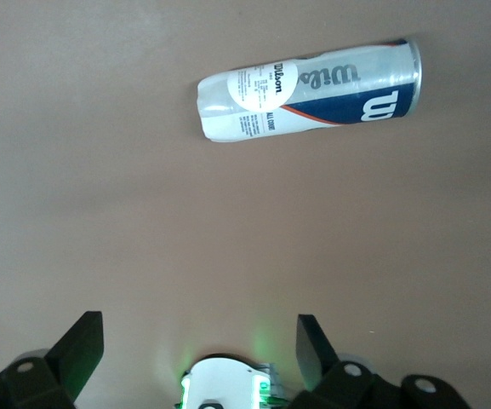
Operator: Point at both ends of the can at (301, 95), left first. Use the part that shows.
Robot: (199, 115) and (421, 72)
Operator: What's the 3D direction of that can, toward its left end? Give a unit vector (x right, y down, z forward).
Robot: (-0.98, 0.13, 0.14)
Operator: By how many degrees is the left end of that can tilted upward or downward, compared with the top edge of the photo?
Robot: 11° downward
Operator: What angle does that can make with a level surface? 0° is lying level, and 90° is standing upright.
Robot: 0°
